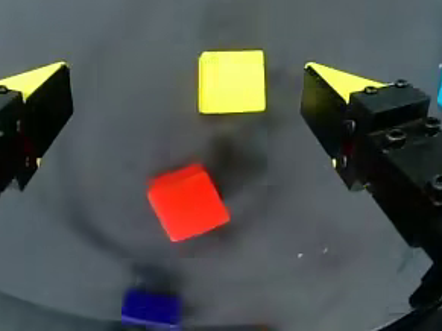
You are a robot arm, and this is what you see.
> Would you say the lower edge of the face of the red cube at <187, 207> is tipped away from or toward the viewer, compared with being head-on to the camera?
Away from the viewer
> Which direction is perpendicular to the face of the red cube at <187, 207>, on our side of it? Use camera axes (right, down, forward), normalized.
x=0.14, y=0.16, z=-0.98
